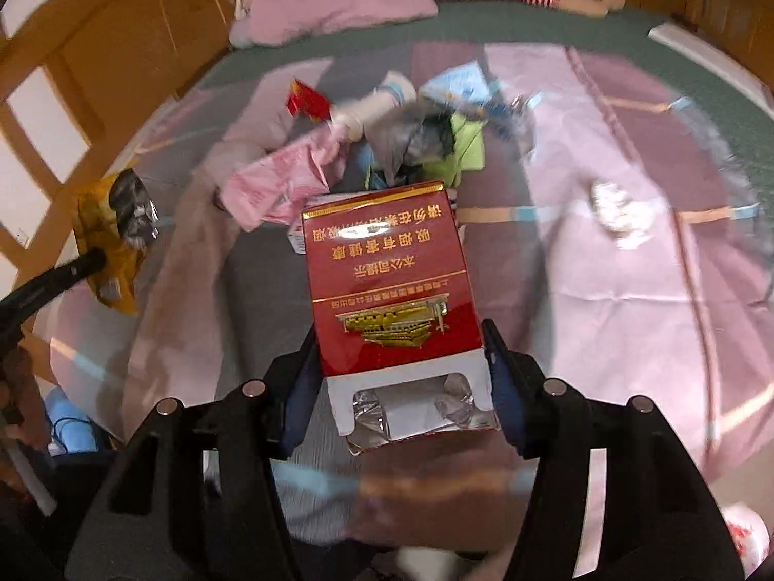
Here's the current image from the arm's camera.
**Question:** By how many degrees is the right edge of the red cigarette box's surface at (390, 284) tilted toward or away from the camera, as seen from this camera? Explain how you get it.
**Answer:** Normal (right, down, forward): (-0.07, -0.15, -0.99)
Result: 4 deg toward the camera

